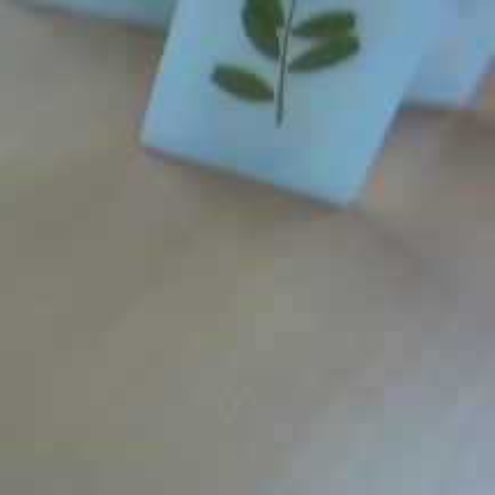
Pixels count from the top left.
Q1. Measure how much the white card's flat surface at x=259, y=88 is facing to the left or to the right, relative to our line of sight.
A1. Left by 11°.

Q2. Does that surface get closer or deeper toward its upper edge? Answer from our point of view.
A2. Closer.

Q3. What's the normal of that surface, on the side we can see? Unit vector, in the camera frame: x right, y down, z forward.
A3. [-0.19, 0.50, -0.85]

